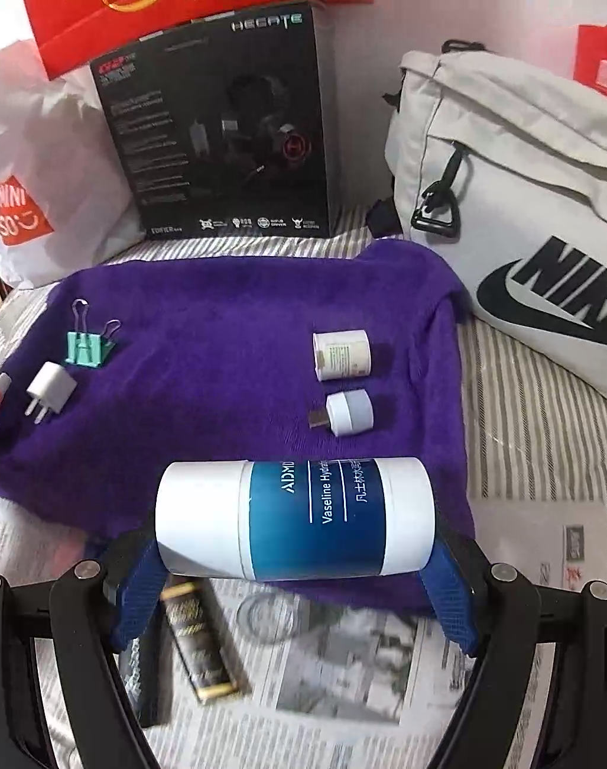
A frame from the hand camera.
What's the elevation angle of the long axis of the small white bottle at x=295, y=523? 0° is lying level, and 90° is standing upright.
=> 4°
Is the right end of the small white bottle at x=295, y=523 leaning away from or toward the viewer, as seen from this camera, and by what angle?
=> 2° toward
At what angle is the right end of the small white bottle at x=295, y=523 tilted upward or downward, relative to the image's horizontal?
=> 1° up
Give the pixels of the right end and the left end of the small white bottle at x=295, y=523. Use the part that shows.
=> x=434, y=515 and x=155, y=518
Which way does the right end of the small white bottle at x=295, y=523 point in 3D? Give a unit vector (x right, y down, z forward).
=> x=1.00, y=-0.02, z=0.00
